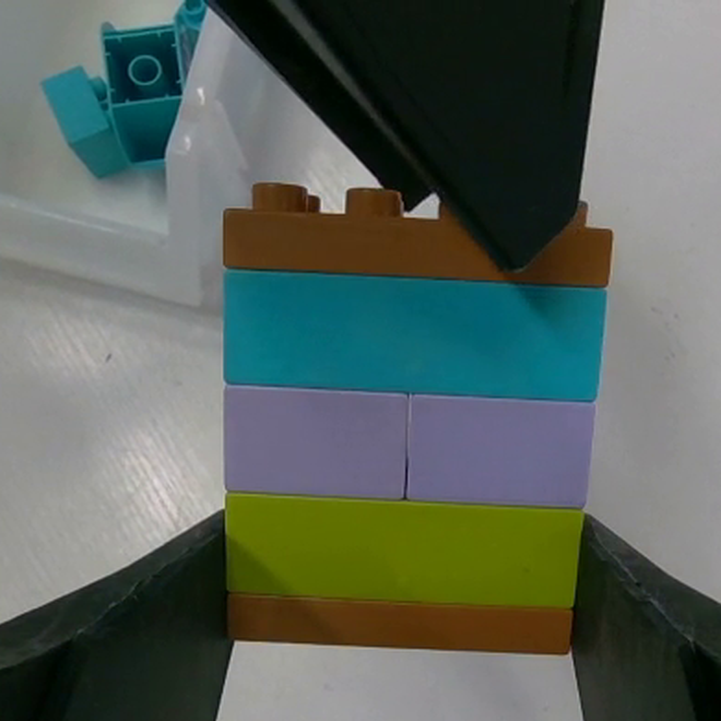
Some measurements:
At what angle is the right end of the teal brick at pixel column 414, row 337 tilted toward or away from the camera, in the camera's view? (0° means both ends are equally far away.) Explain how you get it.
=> Ends: right column 601, row 352; left column 224, row 323
Axis, left to right (right, down, forward): (0.99, 0.07, -0.09)
Result: Toward by 1°.
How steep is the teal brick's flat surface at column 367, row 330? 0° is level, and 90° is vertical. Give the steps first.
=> Normal (right, down, forward): (-0.08, 0.09, -0.99)
Up: (-0.08, -0.22, -0.97)
Result: 18°.
